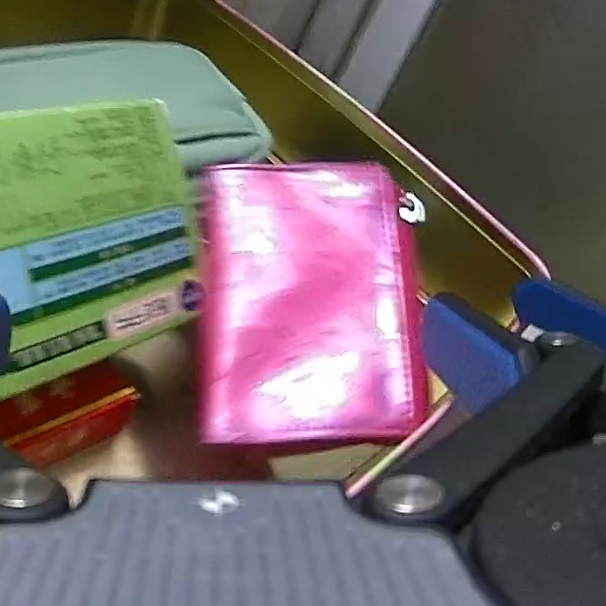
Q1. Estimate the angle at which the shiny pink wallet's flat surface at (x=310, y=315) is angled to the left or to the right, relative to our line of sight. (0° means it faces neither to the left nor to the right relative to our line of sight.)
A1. 5° to the right

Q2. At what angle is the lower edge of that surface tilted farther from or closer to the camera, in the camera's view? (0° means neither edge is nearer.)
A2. 21° closer to the camera

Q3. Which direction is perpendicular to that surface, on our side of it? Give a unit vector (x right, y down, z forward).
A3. (0.08, -0.37, -0.92)

